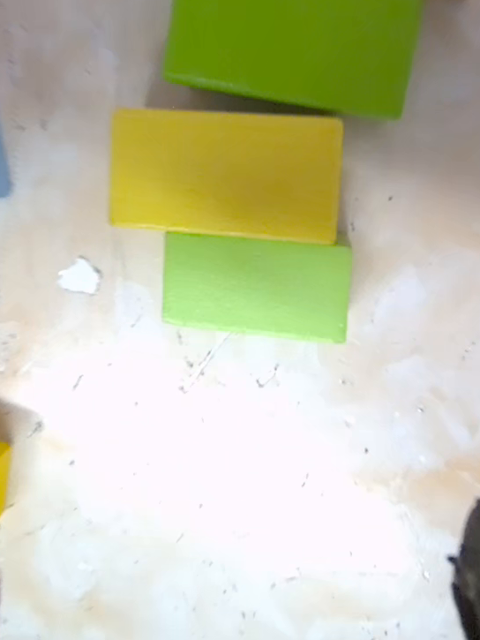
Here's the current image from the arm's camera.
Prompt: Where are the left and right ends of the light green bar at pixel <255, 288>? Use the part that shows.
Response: <162, 277> and <349, 299>

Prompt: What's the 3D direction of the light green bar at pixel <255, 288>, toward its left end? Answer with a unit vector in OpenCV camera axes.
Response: [-0.99, -0.12, 0.12]

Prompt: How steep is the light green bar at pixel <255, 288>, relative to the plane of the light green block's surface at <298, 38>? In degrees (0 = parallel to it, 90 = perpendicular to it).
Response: 0°

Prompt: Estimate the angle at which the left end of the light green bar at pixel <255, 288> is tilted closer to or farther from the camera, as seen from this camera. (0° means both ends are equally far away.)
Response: farther from the camera by 6°

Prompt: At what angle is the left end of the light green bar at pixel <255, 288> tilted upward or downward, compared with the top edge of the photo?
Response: upward by 7°

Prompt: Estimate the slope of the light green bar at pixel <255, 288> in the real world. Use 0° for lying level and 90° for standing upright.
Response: 0°

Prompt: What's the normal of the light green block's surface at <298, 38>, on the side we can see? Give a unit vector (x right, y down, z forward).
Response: [-0.14, 0.26, -0.96]

